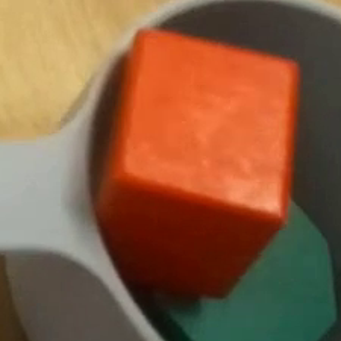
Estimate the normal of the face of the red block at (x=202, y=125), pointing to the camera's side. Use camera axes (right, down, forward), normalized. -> [0.28, -0.48, -0.83]
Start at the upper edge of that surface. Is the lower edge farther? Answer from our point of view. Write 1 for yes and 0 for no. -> 0
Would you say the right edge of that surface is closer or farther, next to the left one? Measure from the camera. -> farther
